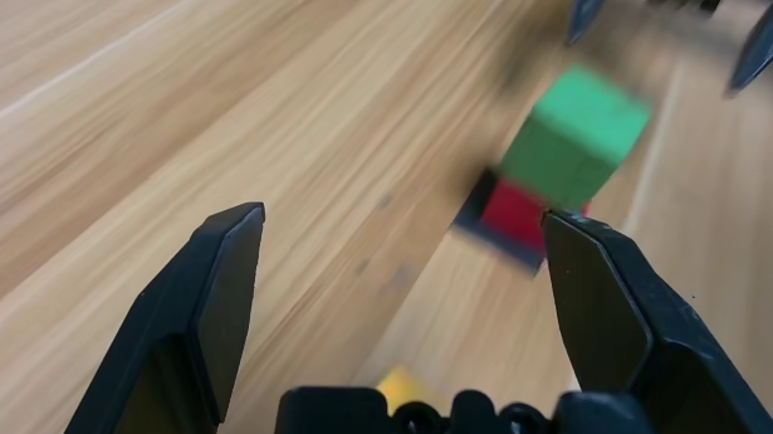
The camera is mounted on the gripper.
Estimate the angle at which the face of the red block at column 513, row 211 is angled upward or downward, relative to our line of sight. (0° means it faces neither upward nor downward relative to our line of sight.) 46° downward
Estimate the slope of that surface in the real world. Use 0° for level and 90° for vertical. 89°
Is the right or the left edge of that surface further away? the left edge
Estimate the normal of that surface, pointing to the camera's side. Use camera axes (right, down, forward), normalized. (-0.49, 0.68, -0.54)
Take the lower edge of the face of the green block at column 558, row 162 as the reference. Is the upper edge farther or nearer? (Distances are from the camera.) nearer
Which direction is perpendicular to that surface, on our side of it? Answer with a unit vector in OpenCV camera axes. (-0.56, 0.63, -0.54)
